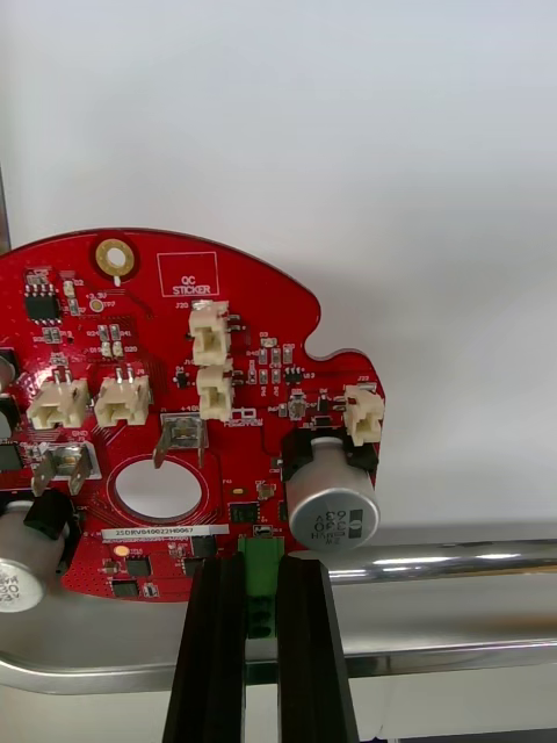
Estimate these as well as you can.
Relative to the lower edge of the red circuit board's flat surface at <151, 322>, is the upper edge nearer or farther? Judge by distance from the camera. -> Nearer
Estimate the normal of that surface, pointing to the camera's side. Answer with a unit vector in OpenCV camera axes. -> [0.07, 0.47, -0.88]
